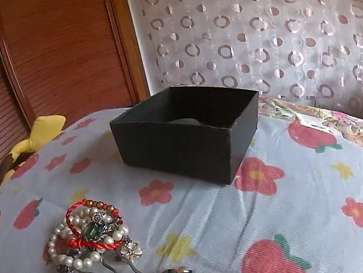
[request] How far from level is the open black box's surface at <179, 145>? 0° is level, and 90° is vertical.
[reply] 90 deg
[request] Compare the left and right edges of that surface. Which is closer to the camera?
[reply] Right
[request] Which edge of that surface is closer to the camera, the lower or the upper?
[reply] Upper
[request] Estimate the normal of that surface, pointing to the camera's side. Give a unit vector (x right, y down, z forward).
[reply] [-0.45, 0.47, -0.76]
